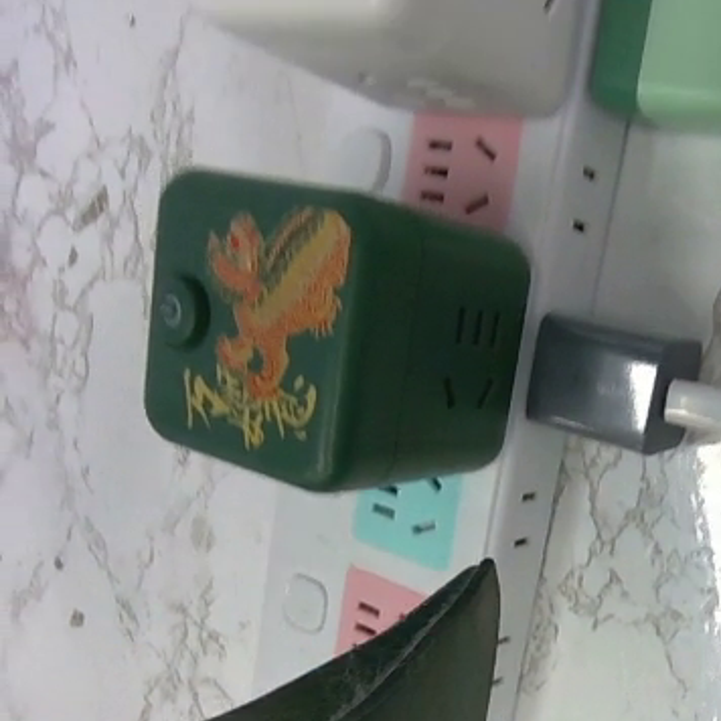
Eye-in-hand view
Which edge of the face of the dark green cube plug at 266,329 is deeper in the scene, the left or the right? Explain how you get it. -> Normal (right, down, forward): x=-0.68, y=-0.02, z=-0.73
Result: the left edge
